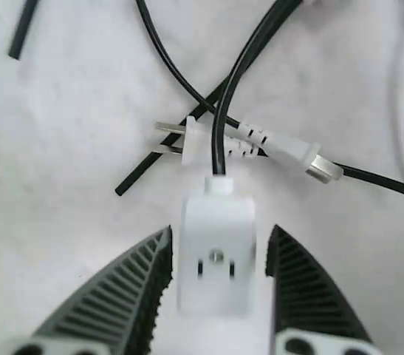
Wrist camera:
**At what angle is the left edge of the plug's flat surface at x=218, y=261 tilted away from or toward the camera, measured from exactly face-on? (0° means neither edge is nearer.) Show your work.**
Normal (right, down, forward): (-0.10, 0.05, -0.99)
Result: Away by 3°.

